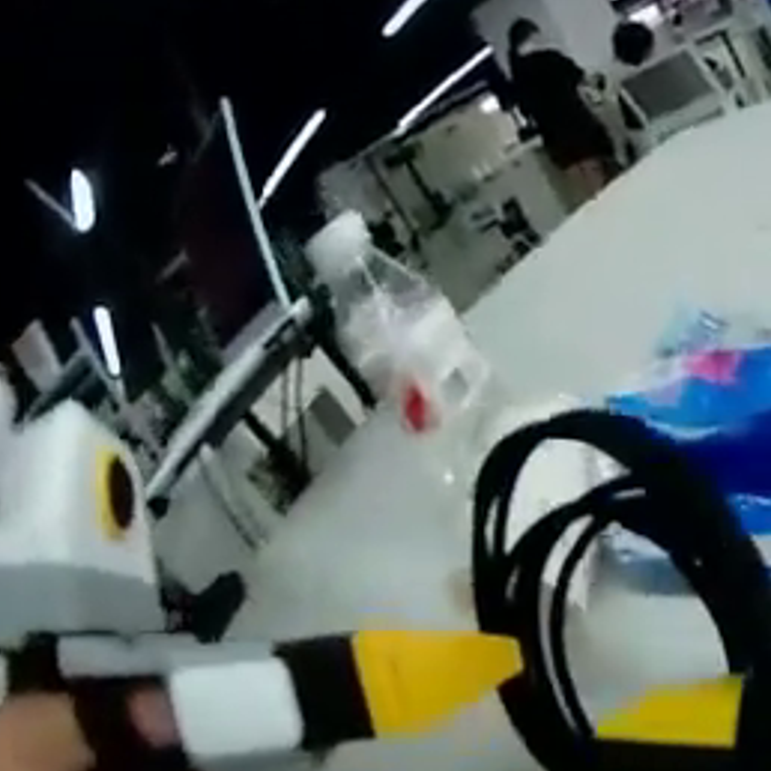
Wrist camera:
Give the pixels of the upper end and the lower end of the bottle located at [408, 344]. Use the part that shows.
[328, 224] and [497, 460]
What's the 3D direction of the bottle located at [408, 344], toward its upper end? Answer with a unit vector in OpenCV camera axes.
x=-0.63, y=-0.78, z=0.00
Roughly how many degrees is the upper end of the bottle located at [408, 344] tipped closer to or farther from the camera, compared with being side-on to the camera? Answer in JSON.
{"direction": "farther", "degrees": 2}
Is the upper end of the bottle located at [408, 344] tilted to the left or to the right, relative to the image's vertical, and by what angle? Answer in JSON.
{"direction": "left", "degrees": 36}
